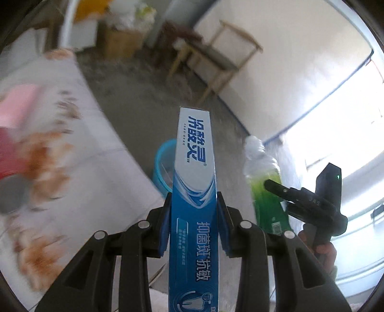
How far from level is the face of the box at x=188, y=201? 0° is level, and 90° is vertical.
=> 22°
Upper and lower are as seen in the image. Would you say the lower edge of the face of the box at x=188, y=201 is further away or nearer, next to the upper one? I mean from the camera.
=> nearer
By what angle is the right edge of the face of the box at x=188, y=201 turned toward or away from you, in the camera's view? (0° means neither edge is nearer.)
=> away from me by 5°
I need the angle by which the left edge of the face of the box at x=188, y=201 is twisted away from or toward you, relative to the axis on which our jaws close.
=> toward me by 6°
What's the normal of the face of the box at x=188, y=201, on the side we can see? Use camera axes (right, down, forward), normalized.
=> x=0.11, y=-0.57, z=-0.81
